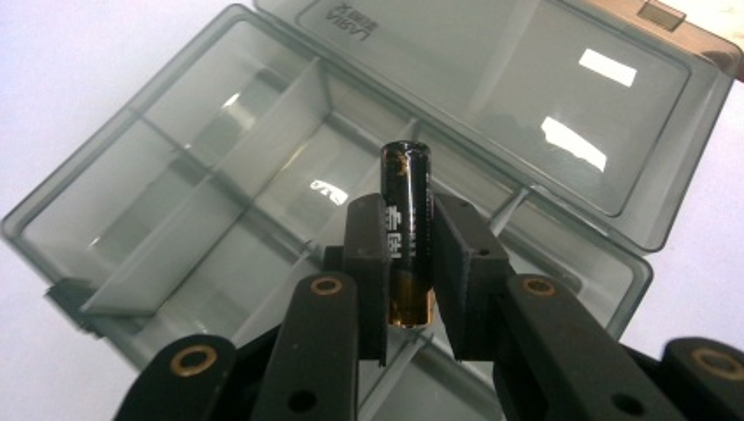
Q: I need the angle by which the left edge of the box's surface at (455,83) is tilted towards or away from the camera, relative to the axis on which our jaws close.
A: Away by 3 degrees
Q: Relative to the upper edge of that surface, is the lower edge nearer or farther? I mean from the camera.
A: Nearer
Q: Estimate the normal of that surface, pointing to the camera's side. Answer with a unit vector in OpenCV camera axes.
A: [-0.05, -0.28, -0.96]
